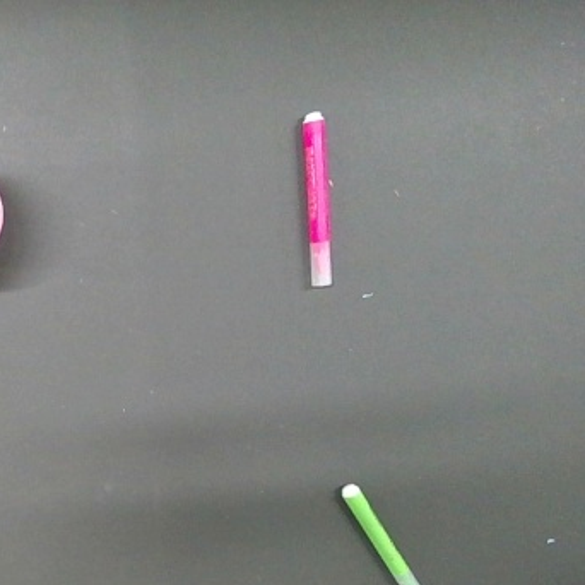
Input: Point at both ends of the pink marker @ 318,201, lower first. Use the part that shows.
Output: 322,286 and 313,112
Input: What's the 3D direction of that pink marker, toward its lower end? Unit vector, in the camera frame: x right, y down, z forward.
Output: x=0.09, y=0.99, z=0.12
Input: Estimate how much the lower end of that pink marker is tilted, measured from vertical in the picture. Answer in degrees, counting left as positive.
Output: -3
